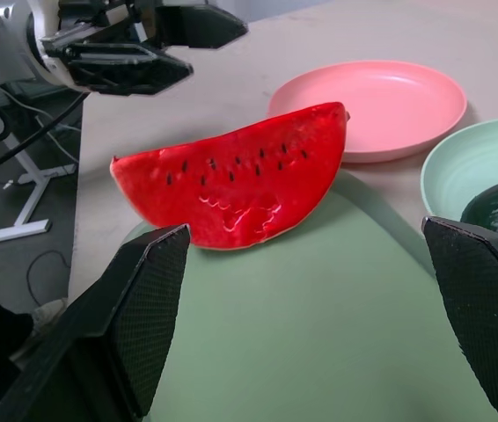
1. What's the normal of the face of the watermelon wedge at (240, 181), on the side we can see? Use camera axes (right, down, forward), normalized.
[0.14, 0.25, -0.96]
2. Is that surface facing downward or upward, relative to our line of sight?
downward
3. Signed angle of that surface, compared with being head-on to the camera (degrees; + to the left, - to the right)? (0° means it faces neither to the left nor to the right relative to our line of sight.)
-7
